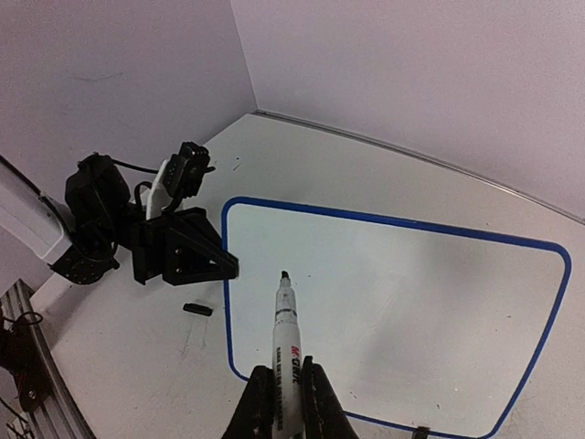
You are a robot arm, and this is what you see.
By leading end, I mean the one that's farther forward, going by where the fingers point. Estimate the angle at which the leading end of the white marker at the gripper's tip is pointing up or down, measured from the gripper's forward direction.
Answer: Down by 4°.
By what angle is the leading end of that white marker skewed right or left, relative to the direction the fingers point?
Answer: Left by 2°.
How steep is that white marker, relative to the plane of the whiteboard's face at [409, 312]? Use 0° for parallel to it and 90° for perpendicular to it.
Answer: 60°.
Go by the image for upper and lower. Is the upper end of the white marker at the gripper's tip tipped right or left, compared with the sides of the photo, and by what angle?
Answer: Left by 3°.
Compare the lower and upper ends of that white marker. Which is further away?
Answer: The upper end.
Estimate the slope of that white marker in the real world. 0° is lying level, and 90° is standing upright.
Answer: 23°.
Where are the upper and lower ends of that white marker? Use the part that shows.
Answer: [283, 272] and [291, 438]
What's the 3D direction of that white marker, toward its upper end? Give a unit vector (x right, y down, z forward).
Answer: [-0.05, -0.38, 0.92]
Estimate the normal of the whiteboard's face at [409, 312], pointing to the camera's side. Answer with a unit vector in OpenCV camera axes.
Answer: [-0.44, 0.23, -0.87]
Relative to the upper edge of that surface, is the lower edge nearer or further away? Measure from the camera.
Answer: Further away.
